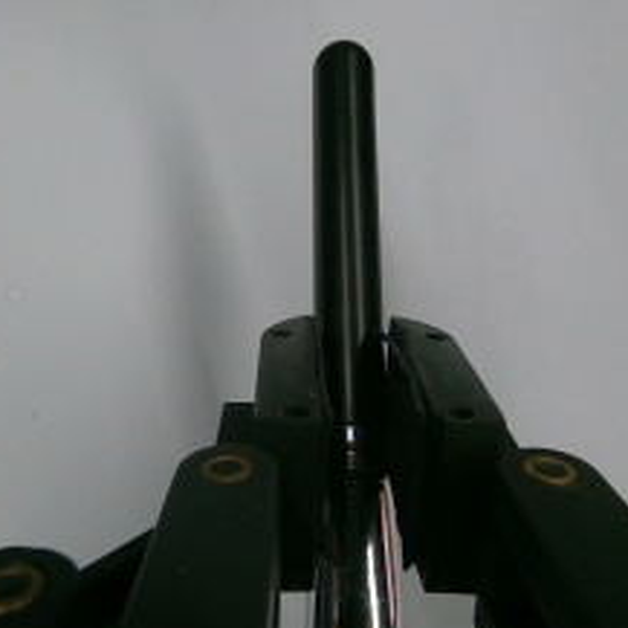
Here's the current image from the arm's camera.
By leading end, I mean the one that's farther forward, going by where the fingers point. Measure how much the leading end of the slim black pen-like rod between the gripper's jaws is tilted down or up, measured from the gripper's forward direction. up by 63 degrees
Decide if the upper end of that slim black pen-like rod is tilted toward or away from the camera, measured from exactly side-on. away
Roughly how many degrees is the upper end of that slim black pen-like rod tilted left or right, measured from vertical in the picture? left by 2 degrees
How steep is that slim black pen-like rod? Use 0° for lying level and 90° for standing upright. 7 degrees
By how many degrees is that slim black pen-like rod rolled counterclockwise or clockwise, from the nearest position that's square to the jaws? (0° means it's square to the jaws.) counterclockwise by 2 degrees
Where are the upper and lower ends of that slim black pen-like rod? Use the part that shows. (340, 42) and (356, 424)
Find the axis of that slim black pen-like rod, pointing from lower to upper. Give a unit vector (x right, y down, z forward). (-0.03, -0.98, 0.21)
